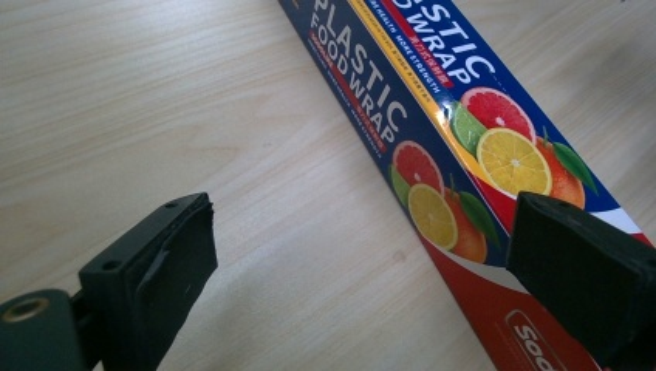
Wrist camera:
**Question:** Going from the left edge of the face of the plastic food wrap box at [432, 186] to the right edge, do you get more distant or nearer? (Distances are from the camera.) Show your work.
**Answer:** Normal (right, down, forward): x=-0.85, y=0.31, z=-0.42
Result: Nearer

